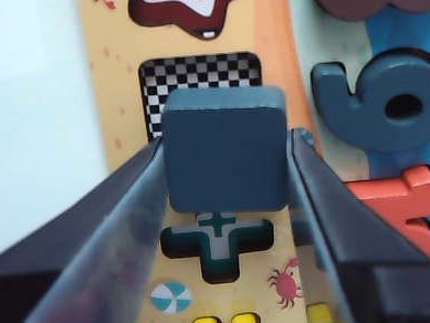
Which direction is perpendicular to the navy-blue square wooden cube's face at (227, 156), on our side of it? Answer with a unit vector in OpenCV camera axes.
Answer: (-0.09, 0.49, -0.87)
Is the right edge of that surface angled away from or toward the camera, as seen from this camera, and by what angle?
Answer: toward the camera by 5°
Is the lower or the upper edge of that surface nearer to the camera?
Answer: the upper edge
